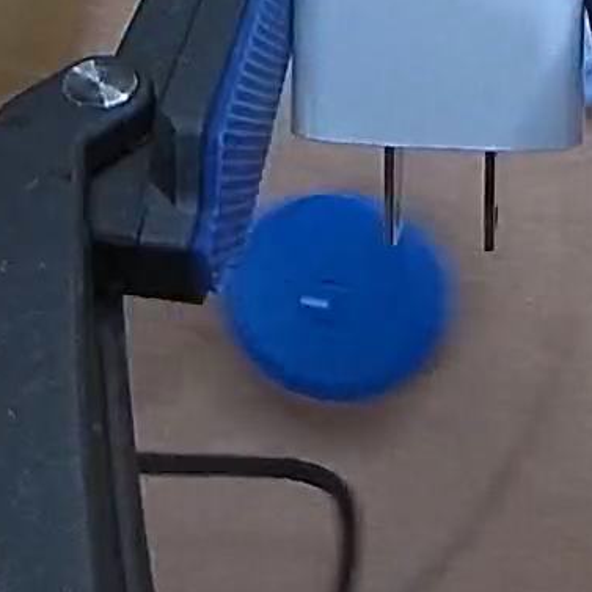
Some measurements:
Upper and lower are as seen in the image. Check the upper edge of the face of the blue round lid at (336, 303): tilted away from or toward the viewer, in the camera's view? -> toward the viewer
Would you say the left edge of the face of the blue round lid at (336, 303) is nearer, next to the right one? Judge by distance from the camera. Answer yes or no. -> no
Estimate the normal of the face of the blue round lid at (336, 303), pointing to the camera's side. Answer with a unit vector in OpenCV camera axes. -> (-0.32, 0.19, -0.93)
